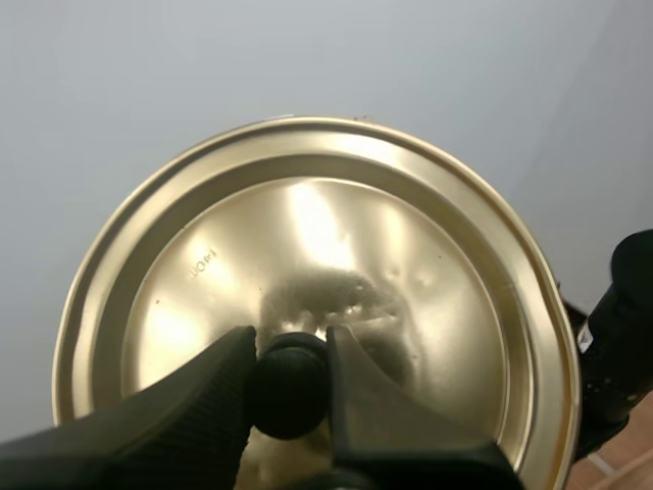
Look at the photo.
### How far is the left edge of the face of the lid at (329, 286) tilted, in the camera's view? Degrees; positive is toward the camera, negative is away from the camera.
-7

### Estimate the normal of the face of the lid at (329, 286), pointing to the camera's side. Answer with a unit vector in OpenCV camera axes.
(-0.12, -0.04, -0.99)

